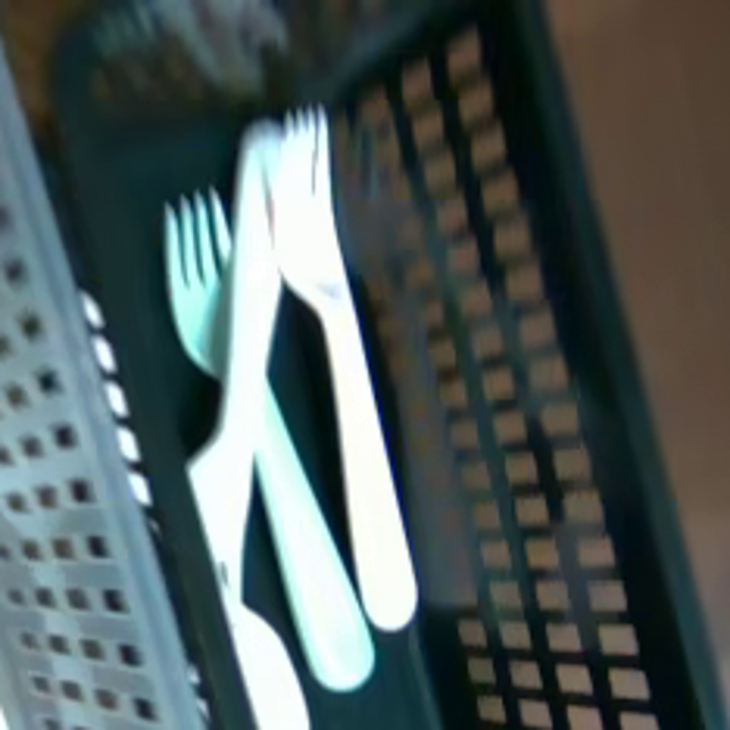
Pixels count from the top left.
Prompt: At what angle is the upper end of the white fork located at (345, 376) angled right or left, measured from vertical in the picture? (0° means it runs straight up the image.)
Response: Left by 13 degrees.

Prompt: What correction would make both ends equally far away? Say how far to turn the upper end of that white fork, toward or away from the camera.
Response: Turn it away from the camera by 3 degrees.

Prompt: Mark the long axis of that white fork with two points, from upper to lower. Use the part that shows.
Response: (285, 118) and (402, 628)

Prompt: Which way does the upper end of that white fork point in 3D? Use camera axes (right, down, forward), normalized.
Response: [-0.24, -0.97, -0.04]

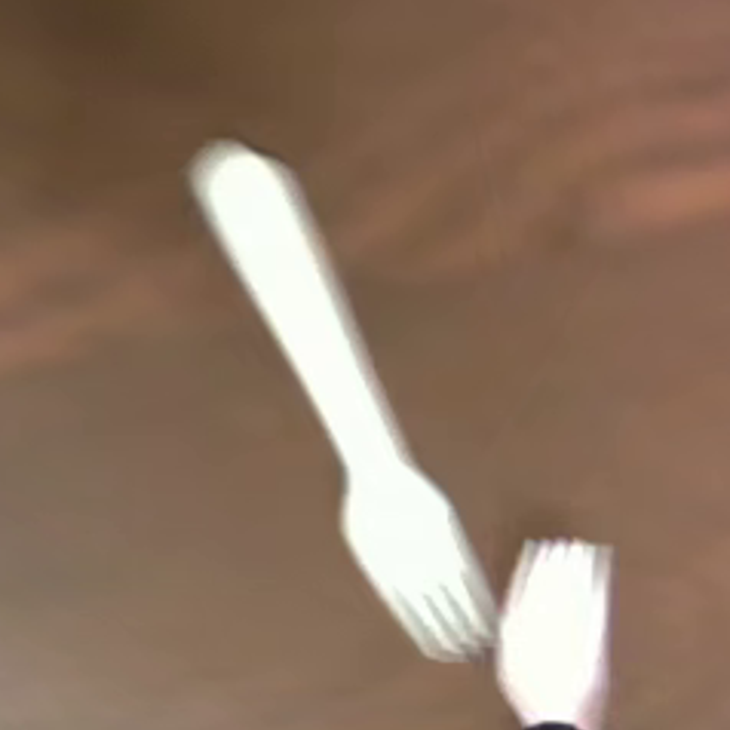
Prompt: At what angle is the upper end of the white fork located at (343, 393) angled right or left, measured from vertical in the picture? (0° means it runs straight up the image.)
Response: Left by 24 degrees.

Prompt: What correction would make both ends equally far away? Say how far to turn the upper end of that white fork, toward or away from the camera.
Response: Turn it away from the camera by 4 degrees.

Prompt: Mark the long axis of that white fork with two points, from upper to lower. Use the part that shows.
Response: (230, 136) and (460, 660)

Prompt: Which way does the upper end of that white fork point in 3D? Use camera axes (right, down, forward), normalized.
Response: [-0.39, -0.92, -0.04]

